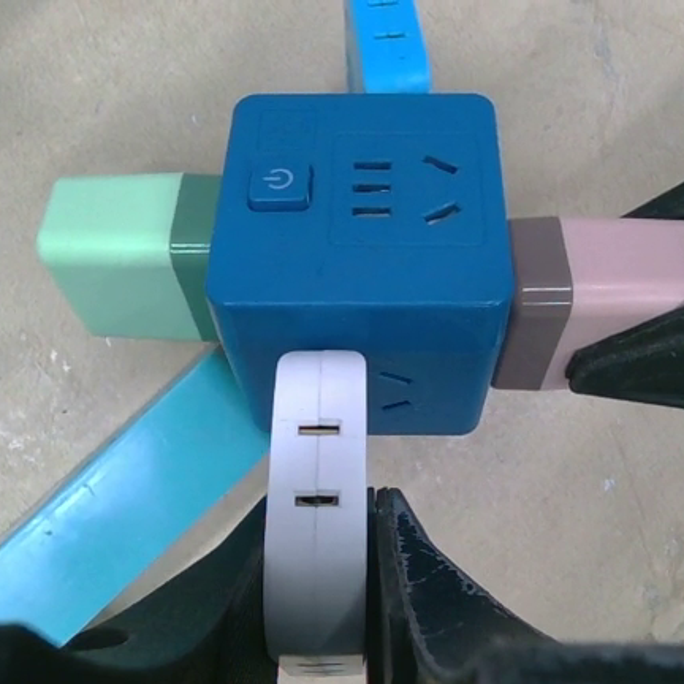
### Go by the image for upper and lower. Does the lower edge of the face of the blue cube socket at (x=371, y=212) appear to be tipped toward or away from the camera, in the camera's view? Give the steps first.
Normal (right, down, forward): x=-0.03, y=-0.51, z=-0.86
Result: toward the camera

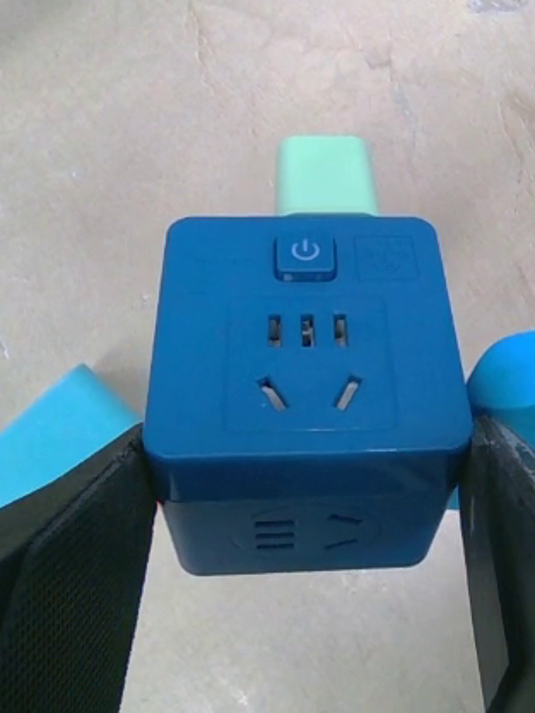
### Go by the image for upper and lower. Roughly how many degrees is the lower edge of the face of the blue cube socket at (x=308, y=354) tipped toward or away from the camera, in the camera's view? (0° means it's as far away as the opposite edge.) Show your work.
Normal (right, down, forward): x=-0.03, y=-0.58, z=-0.82
Result: toward the camera by 35°

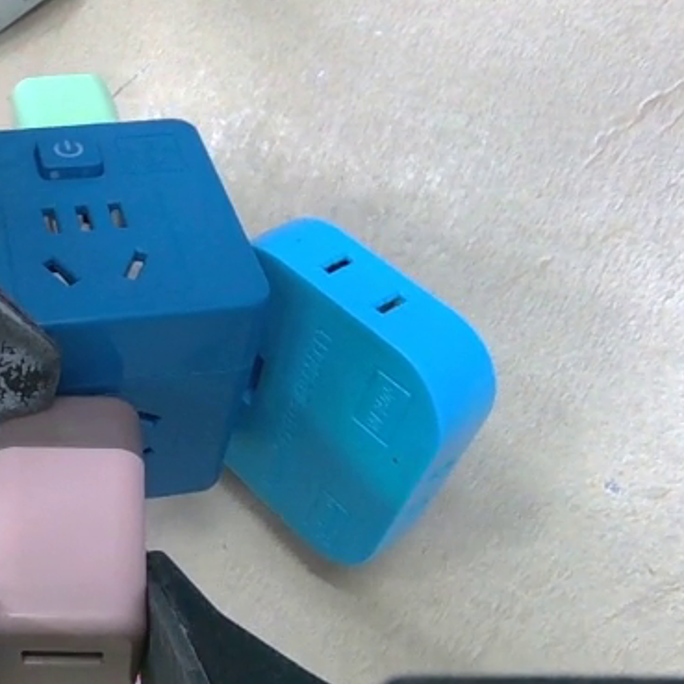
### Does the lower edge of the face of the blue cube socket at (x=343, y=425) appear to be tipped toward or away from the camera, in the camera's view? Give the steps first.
Normal (right, down, forward): x=-0.61, y=0.38, z=-0.70
Result: away from the camera

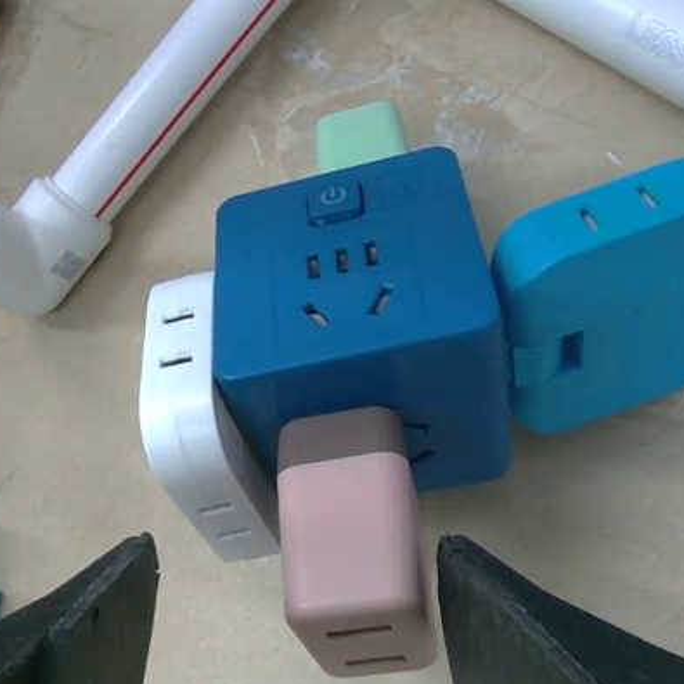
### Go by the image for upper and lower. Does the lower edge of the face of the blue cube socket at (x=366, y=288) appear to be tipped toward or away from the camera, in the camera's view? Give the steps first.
Normal (right, down, forward): x=-0.21, y=-0.62, z=-0.75
Result: toward the camera

